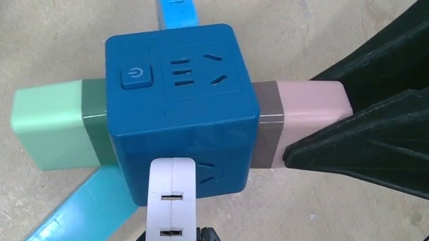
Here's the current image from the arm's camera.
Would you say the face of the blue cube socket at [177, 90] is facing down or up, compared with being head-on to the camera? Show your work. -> Normal (right, down, forward): x=0.03, y=-0.61, z=-0.80
Result: Up.
